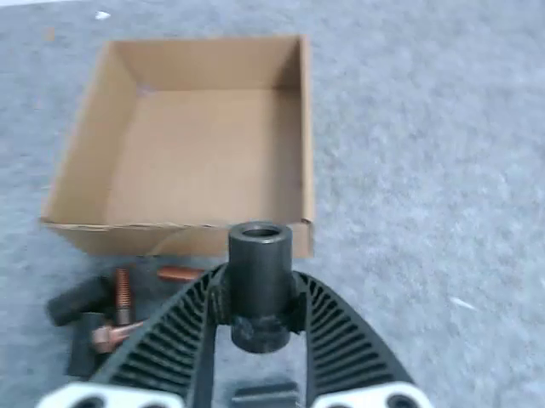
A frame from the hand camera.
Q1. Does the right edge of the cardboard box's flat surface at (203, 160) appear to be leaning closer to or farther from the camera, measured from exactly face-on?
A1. closer

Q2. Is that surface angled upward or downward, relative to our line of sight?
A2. up

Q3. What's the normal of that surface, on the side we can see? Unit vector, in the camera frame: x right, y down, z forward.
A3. x=-0.07, y=-0.49, z=-0.87

